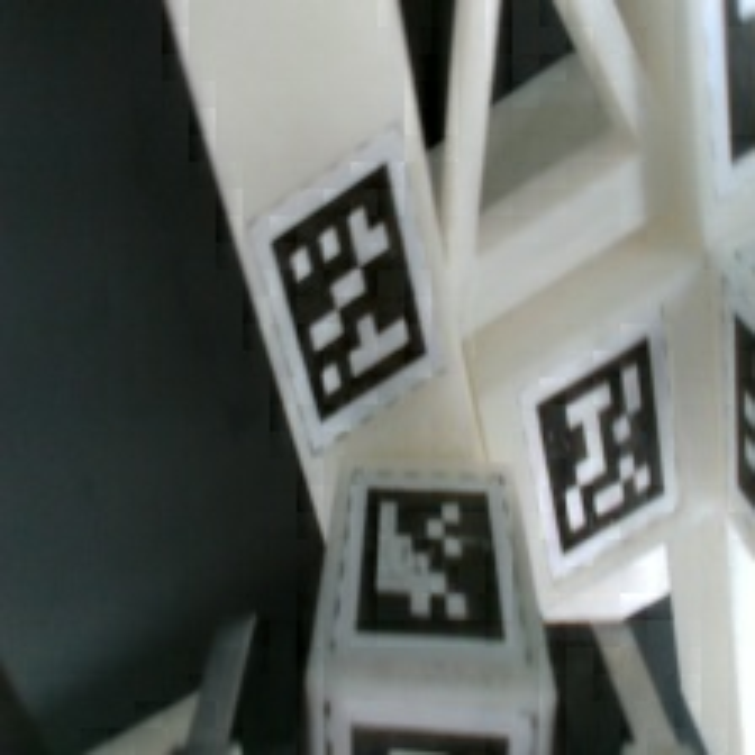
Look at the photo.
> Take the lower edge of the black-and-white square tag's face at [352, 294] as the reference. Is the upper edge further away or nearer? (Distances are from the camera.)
nearer
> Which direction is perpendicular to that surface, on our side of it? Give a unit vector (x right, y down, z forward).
(0.05, 0.43, -0.90)
